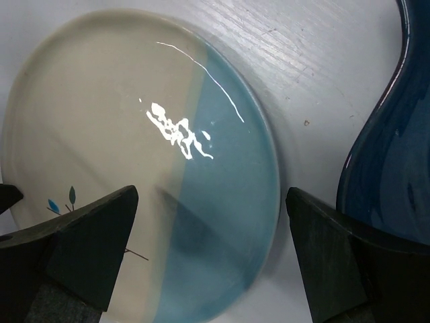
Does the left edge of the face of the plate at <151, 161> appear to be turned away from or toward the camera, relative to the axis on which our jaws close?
away from the camera
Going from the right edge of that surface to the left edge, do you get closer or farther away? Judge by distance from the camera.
farther away
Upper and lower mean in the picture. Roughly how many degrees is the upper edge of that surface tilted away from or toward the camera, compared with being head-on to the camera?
11° toward the camera
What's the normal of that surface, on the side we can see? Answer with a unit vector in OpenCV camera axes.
(-0.33, 0.17, -0.93)
